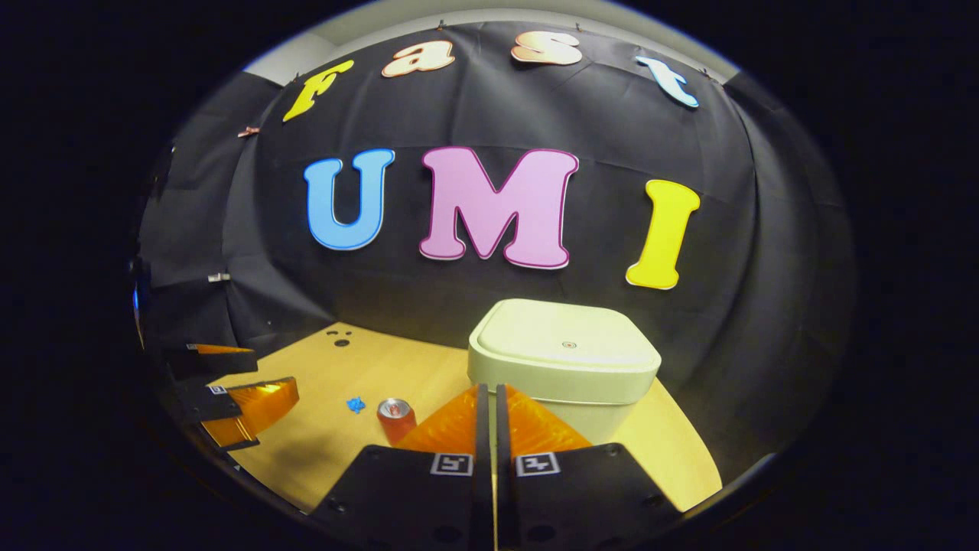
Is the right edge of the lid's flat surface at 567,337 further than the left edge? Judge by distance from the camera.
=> Yep.
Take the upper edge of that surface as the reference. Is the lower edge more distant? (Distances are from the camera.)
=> Nope.
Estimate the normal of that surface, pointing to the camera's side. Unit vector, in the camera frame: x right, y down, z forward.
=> [0.07, -0.98, -0.19]
